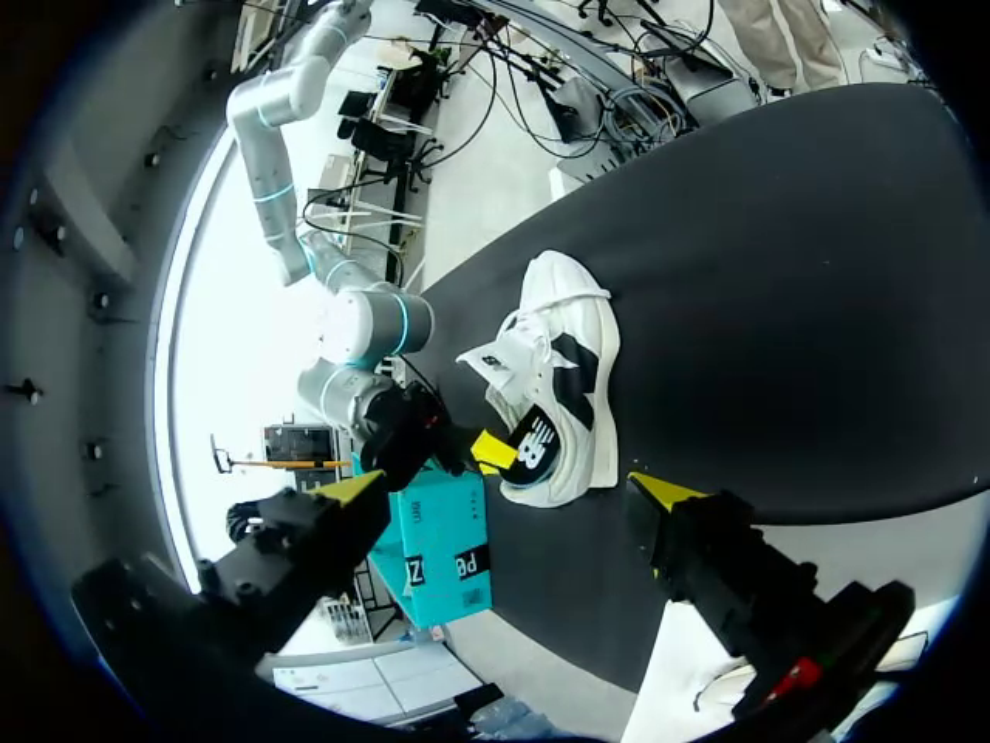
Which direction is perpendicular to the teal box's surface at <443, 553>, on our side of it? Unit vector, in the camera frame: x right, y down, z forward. x=0.58, y=-0.10, z=-0.81
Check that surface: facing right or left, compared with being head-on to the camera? right
